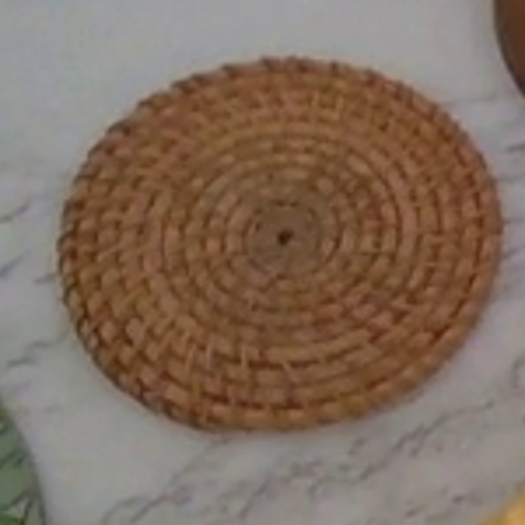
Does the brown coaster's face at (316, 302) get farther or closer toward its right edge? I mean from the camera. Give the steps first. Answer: Normal (right, down, forward): (-0.16, -0.48, -0.86)
Result: closer
